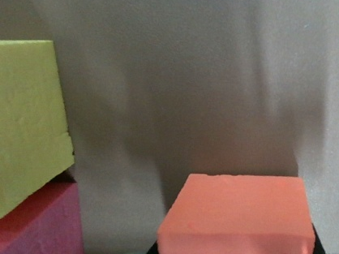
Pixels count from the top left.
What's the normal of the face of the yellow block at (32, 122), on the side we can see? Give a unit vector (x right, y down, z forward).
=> [0.98, -0.01, -0.22]
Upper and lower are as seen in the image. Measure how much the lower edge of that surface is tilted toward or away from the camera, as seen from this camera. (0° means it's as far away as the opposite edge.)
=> toward the camera by 1°
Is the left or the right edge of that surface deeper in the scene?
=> the right edge
